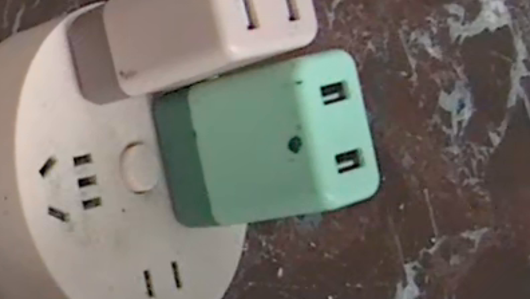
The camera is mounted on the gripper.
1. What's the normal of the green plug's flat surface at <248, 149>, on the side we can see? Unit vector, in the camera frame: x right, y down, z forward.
x=-0.50, y=0.21, z=-0.84
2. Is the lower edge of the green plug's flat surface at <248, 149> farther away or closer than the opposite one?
Farther away.
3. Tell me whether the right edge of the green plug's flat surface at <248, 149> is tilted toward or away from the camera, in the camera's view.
Toward.
